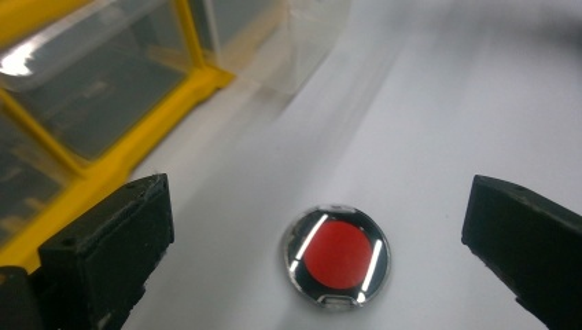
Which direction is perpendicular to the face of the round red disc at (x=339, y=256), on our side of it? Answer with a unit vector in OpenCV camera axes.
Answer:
[0.01, -0.57, -0.82]
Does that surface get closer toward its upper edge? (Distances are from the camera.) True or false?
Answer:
false
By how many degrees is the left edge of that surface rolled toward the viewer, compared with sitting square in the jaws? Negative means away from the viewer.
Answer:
1
